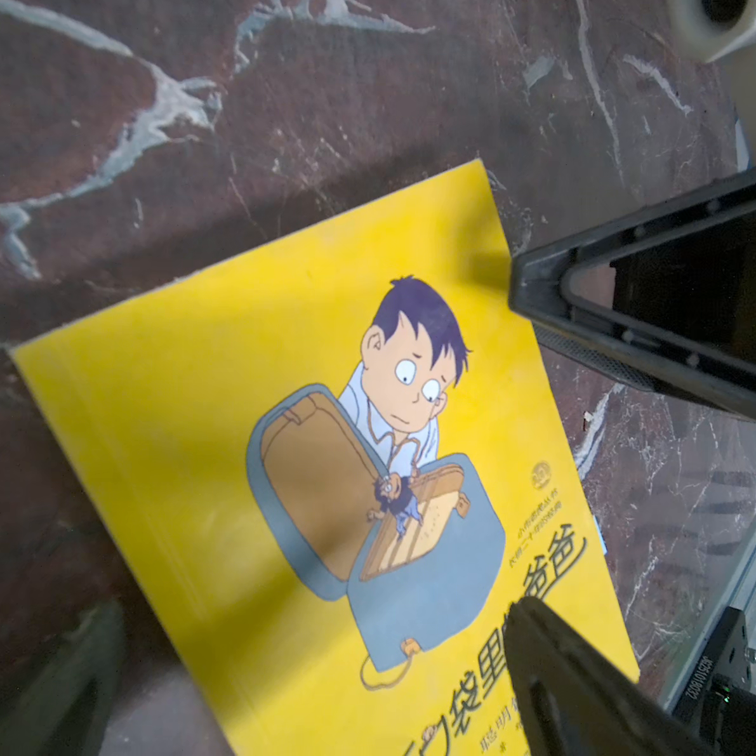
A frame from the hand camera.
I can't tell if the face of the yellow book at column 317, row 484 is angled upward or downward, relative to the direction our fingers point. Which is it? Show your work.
Normal (right, down, forward): [0.63, 0.02, -0.78]
Fingers: [-0.13, -0.46, 0.88]
Result: Up
